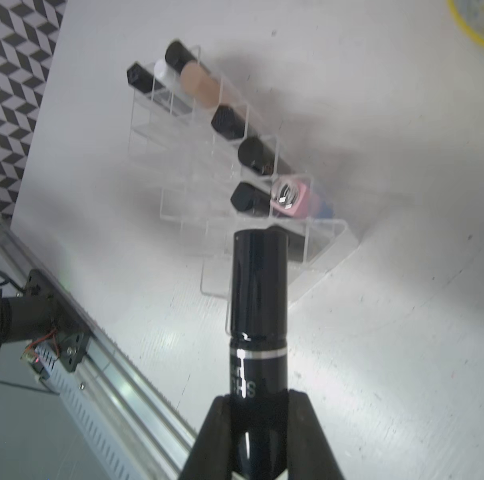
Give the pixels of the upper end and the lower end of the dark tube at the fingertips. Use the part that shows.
<257, 229> and <260, 479>
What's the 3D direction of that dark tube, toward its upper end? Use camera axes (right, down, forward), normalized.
(0.01, -0.96, 0.26)
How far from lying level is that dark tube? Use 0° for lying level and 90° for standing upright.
6 degrees
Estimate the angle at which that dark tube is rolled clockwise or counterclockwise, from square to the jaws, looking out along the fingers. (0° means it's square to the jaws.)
0 degrees
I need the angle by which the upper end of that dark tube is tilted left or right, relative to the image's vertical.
Left by 1 degree
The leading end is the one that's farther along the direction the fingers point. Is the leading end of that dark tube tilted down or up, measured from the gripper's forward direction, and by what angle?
Up by 51 degrees
